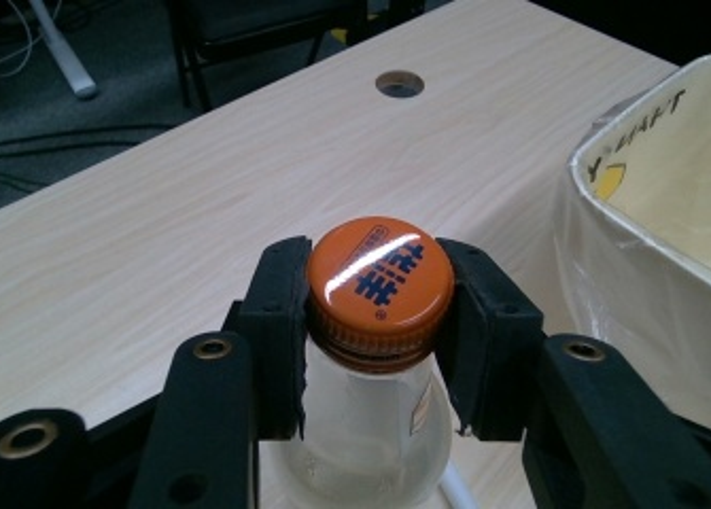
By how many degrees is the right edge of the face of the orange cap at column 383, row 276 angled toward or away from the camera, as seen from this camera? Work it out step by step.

Normal (right, down, forward): x=0.01, y=-0.66, z=-0.75
Result: away by 4°

